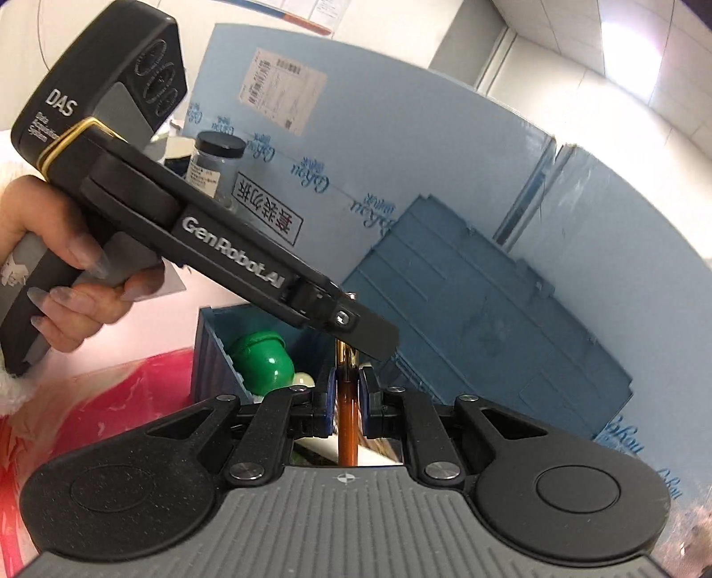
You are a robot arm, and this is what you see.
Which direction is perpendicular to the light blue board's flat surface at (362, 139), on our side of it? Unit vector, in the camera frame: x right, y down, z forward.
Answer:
[-0.56, 0.27, -0.78]
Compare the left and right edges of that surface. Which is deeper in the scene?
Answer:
The left edge.
